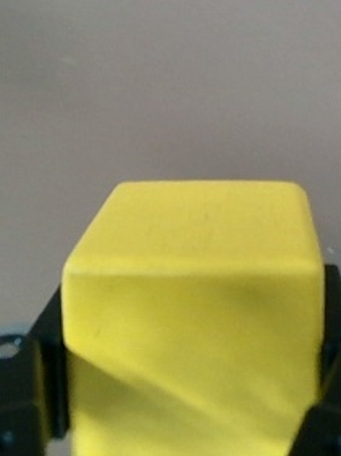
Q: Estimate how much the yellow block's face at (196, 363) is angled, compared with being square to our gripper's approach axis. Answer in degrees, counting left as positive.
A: 0
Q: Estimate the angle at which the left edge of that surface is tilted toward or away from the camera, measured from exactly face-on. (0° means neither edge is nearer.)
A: 5 degrees away
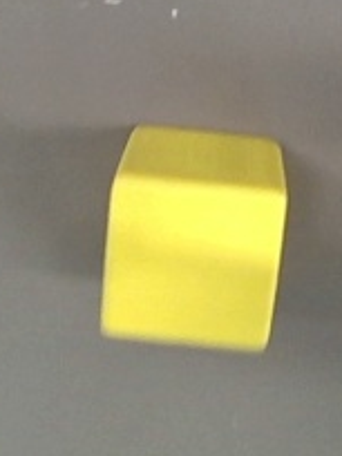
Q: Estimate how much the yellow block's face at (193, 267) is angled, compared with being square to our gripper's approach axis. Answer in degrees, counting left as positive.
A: 2
